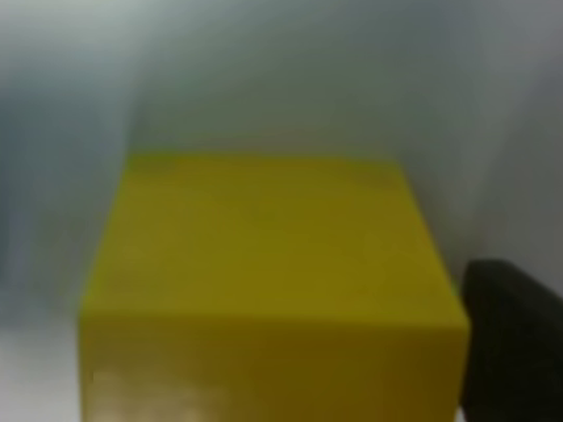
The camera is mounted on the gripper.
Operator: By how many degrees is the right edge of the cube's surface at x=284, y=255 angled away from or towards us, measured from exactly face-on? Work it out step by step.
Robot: Normal (right, down, forward): x=0.06, y=-0.88, z=-0.48
Result: 7 degrees away
